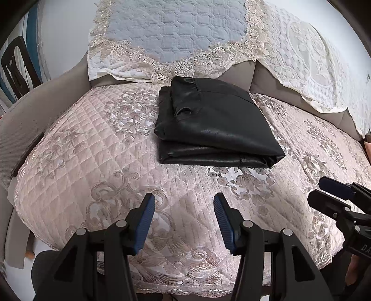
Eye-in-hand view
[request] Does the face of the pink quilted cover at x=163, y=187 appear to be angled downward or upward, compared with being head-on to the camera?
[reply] upward
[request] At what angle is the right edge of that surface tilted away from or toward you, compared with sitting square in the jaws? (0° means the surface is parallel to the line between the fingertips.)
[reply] away from me by 4°
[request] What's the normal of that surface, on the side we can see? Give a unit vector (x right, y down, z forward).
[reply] [0.10, -0.70, -0.70]
